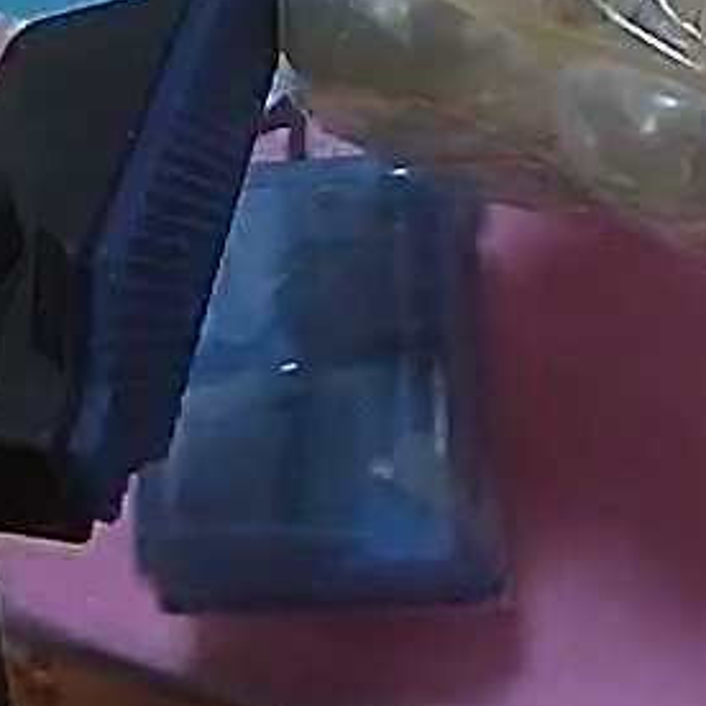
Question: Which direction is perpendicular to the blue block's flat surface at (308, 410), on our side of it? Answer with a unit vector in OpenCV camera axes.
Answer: x=-0.23, y=-0.29, z=-0.93

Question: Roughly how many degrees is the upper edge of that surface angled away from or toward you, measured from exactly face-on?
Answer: 16 degrees away

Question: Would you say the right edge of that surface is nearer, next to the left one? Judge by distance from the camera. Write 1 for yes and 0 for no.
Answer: 1

